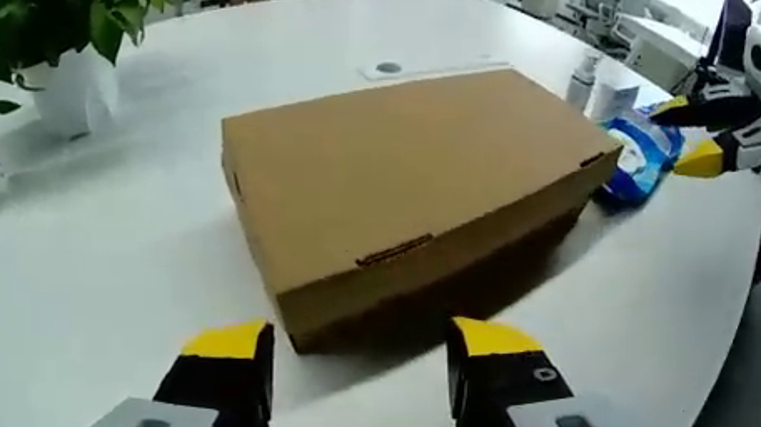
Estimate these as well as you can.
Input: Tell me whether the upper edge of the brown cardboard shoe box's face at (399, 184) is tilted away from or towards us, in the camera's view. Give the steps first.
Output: Normal (right, down, forward): x=0.06, y=-0.67, z=-0.74
Result: Away from us
